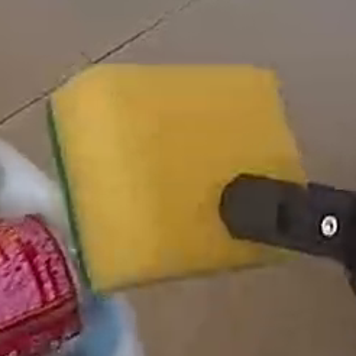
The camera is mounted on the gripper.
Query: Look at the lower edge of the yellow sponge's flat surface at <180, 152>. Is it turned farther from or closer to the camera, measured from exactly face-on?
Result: closer
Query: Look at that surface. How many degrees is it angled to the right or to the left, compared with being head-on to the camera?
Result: 42° right
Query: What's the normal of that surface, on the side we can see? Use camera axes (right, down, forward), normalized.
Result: [0.65, -0.26, -0.72]
